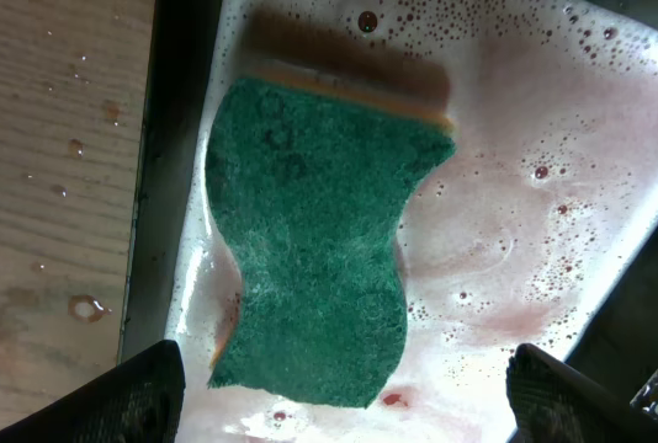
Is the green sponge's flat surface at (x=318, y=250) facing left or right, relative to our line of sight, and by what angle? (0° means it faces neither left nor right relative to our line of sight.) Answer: left by 6°
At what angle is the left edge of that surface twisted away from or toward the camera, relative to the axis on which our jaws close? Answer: away by 2°
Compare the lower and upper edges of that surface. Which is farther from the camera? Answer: lower
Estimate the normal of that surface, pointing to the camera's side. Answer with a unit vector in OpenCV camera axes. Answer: (-0.07, 0.42, -0.90)
